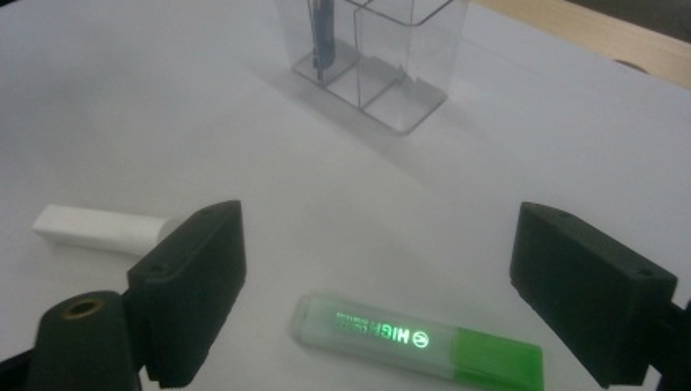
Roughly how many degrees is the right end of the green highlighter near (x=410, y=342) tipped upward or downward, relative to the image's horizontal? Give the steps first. Ends: right (x=543, y=373); left (x=295, y=314)
Result: 13° down
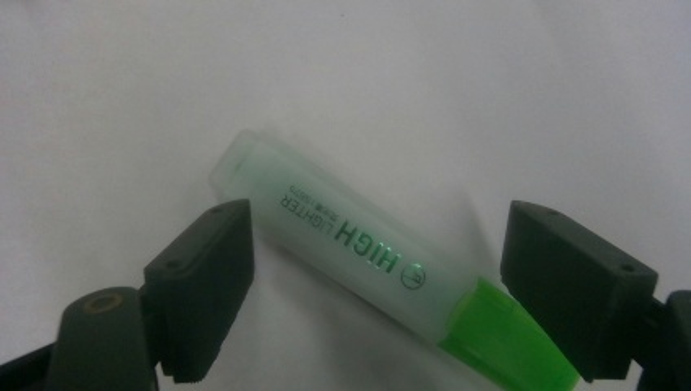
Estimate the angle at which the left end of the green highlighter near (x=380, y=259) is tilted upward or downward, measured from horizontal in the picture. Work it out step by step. Ends: left (x=225, y=152); right (x=571, y=390)
Result: 35° up
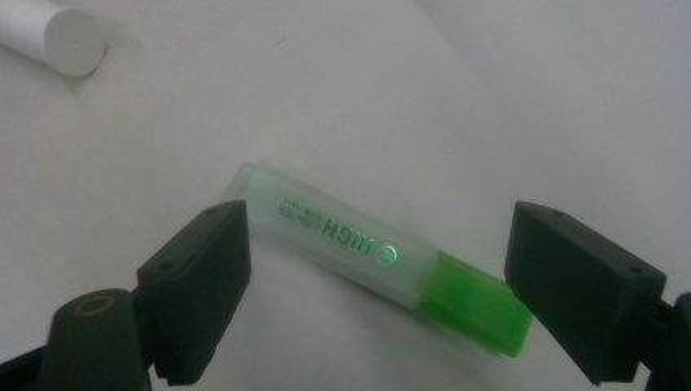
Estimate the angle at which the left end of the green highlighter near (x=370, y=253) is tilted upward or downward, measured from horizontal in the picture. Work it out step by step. Ends: left (x=231, y=183); right (x=527, y=331)
Result: 27° up
